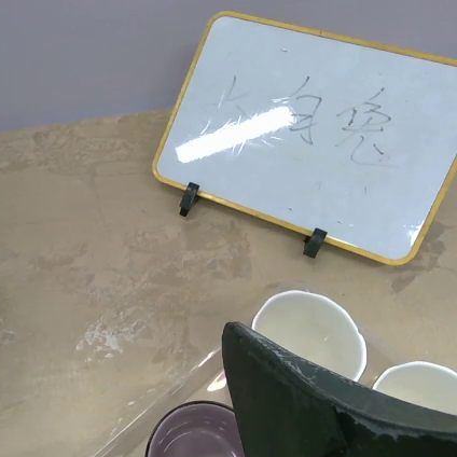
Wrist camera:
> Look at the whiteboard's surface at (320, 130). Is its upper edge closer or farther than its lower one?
Farther
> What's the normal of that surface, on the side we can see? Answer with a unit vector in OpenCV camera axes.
x=-0.07, y=-0.09, z=-0.99
